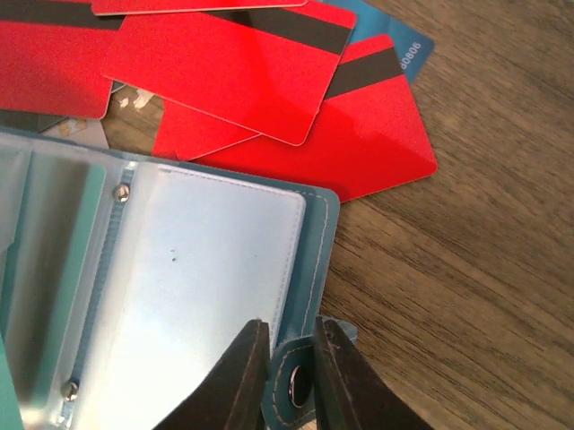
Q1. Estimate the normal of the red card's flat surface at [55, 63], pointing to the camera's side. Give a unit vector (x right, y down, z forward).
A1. (-0.13, -0.12, -0.98)

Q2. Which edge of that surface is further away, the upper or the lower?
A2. The upper edge.

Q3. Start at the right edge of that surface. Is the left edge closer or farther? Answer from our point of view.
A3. Farther.

